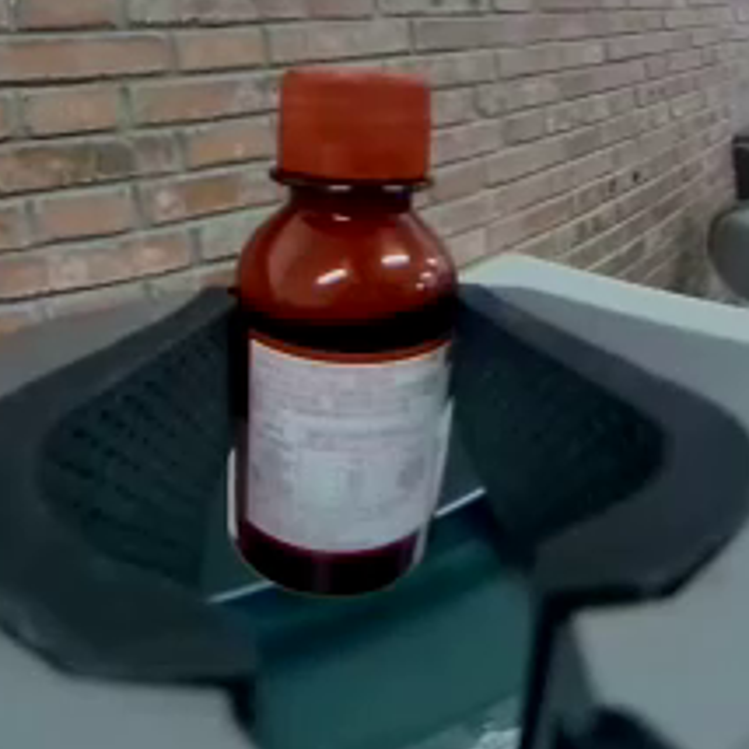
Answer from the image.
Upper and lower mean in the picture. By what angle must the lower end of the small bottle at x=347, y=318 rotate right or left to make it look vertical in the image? turn it 2° right
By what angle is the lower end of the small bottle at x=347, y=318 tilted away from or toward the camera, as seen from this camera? 20° away
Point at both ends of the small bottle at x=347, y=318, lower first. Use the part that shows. x=334, y=594 and x=357, y=73
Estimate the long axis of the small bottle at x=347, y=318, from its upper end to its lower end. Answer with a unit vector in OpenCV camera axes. x=-0.04, y=0.93, z=0.37
